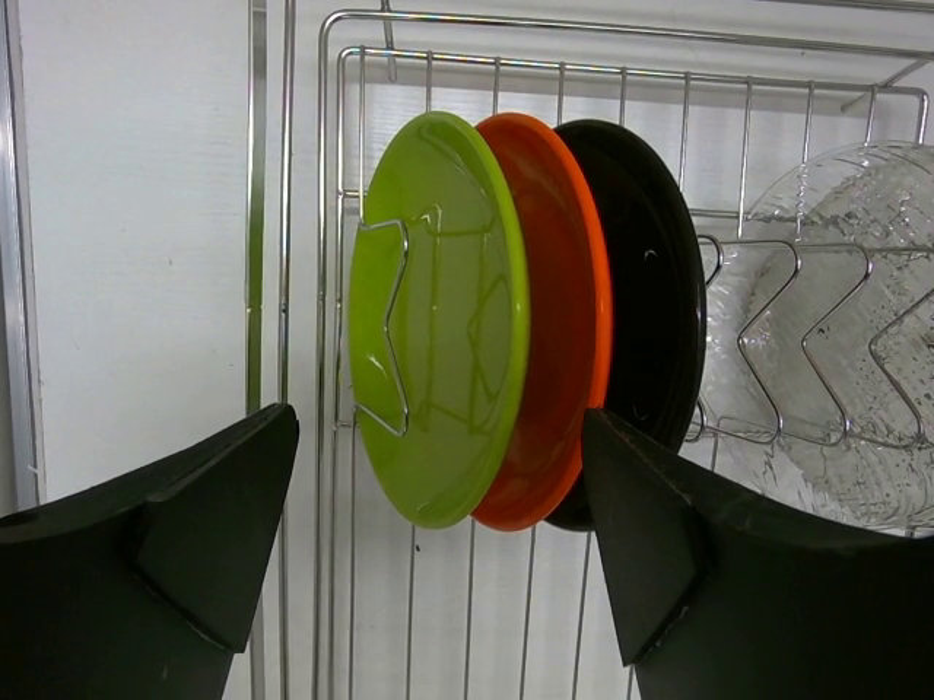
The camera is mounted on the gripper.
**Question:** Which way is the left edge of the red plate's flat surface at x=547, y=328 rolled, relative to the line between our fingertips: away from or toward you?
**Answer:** away from me

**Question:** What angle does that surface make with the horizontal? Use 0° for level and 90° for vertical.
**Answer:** 64 degrees

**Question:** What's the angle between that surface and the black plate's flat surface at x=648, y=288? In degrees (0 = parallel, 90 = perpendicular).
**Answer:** 8 degrees

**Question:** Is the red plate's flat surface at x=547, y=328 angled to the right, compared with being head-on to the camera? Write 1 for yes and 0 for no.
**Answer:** 0

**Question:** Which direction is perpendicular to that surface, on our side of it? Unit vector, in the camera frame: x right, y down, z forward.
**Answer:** [-0.86, 0.01, -0.50]

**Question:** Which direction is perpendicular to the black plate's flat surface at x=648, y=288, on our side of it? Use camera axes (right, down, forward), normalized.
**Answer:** [-0.79, 0.00, -0.62]

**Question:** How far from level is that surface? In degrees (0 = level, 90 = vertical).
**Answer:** 56 degrees

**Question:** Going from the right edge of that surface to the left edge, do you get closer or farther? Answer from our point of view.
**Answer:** farther

